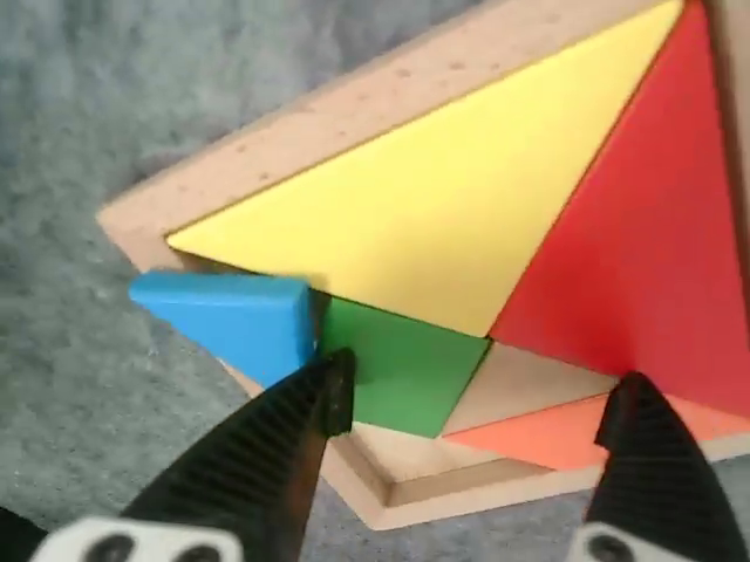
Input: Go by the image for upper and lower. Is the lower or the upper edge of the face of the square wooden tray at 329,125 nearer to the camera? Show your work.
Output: Normal (right, down, forward): x=-0.06, y=0.62, z=-0.79
Result: The upper edge
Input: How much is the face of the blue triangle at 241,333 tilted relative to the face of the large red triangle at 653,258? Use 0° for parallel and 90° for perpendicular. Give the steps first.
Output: Normal (right, down, forward): x=-0.09, y=0.76, z=-0.64
Other normal: x=-0.05, y=0.63, z=-0.77
Result: 11°
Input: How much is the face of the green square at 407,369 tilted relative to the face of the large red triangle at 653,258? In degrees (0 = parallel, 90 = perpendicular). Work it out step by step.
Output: Normal (right, down, forward): x=-0.08, y=0.62, z=-0.78
Other normal: x=-0.05, y=0.63, z=-0.77
Result: 2°
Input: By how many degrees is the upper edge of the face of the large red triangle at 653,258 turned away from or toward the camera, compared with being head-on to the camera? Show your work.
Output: Normal (right, down, forward): x=-0.05, y=0.63, z=-0.77
Result: Toward the camera by 39°
